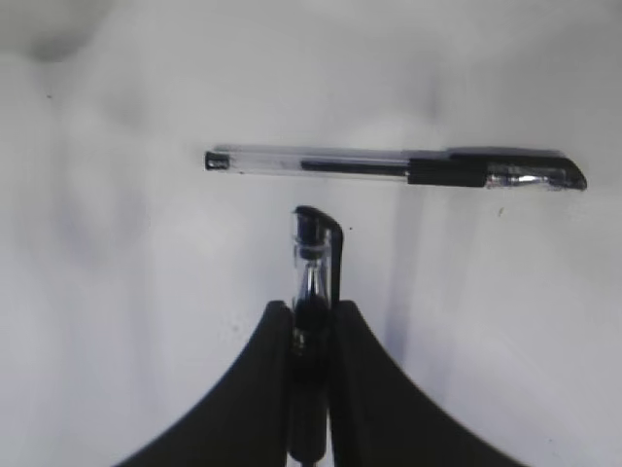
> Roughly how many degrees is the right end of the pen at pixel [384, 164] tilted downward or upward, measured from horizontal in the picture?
down by 2 degrees
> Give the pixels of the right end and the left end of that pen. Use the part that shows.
[588, 171] and [205, 158]
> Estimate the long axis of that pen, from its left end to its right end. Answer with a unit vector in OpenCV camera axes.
x=0.99, y=0.06, z=-0.13
